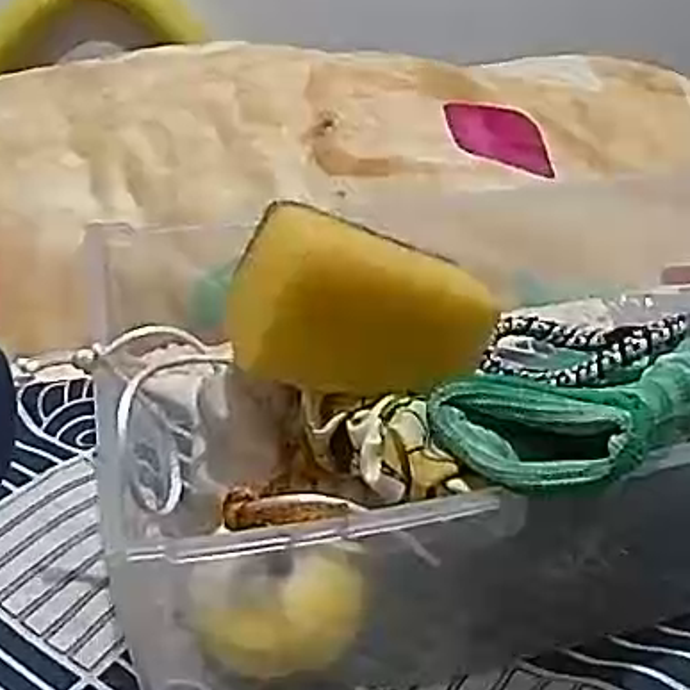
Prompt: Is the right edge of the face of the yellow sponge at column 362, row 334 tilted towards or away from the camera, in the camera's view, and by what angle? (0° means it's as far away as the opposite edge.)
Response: Away from the camera by 21 degrees

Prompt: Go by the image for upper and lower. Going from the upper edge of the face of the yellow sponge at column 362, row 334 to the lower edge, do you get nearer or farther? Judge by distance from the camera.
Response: Farther

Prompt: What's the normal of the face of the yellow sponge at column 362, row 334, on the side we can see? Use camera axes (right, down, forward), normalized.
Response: [0.31, 0.39, -0.87]

